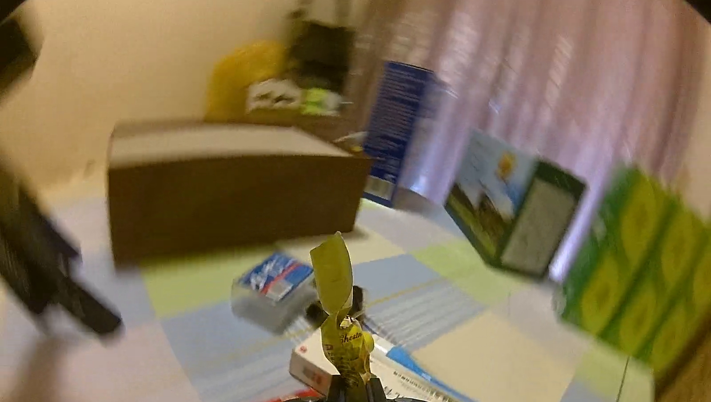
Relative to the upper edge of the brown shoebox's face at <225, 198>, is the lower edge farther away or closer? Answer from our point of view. farther away
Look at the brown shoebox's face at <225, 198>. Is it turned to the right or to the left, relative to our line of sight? to the right
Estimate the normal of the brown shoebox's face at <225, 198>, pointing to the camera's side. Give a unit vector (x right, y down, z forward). x=0.61, y=0.40, z=-0.68
